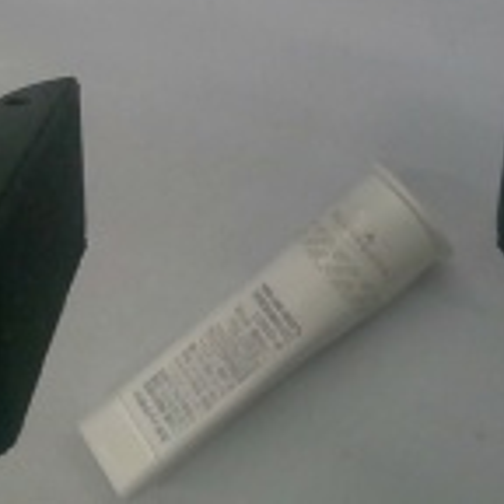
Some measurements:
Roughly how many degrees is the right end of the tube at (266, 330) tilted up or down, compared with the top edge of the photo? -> up by 39°
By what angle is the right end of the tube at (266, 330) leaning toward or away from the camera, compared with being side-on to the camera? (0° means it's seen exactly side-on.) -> toward by 8°
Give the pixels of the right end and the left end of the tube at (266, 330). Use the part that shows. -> (422, 204) and (98, 464)
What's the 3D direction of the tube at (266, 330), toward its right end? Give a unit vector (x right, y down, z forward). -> [0.78, -0.62, -0.08]
